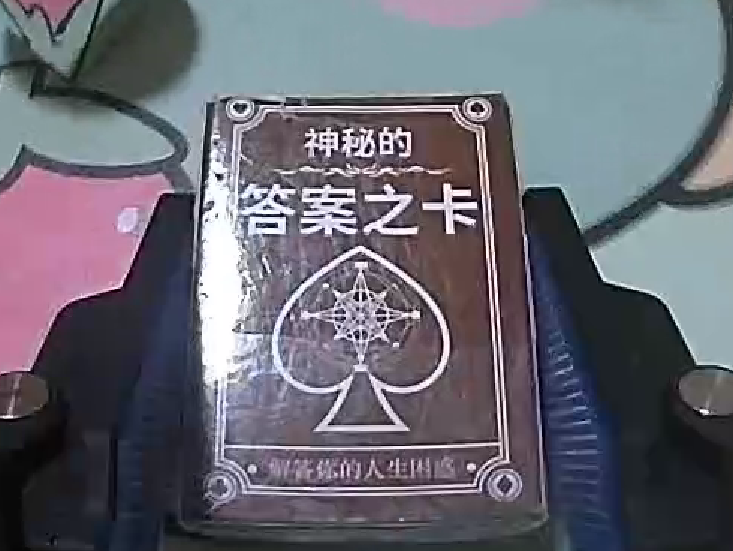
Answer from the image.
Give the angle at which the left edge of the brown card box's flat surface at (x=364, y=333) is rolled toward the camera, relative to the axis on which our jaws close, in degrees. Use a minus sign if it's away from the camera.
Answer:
-2
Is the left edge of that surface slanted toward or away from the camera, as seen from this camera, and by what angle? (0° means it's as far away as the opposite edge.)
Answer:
away from the camera by 2°
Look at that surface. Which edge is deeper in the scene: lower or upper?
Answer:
the upper edge
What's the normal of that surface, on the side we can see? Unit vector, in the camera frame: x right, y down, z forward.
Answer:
x=-0.03, y=-0.29, z=-0.96
